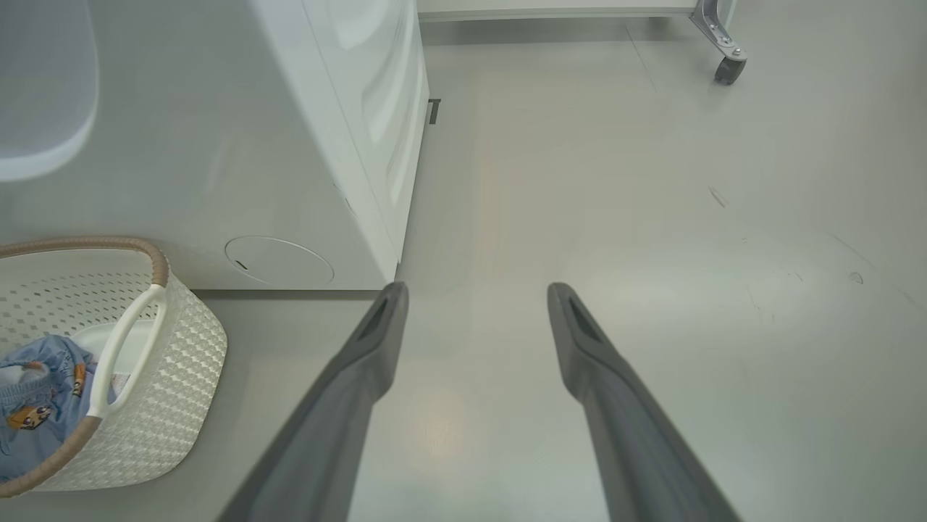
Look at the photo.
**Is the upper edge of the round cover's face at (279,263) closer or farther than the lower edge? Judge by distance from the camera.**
closer

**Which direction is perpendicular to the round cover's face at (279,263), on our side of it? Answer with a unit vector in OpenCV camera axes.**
x=-0.02, y=0.84, z=-0.54

